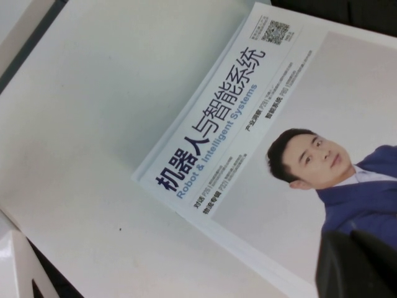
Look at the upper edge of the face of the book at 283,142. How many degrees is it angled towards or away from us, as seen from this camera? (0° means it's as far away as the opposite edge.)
24° away
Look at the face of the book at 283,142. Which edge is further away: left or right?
left
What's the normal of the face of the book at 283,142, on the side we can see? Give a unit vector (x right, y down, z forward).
[-0.37, -0.39, -0.85]
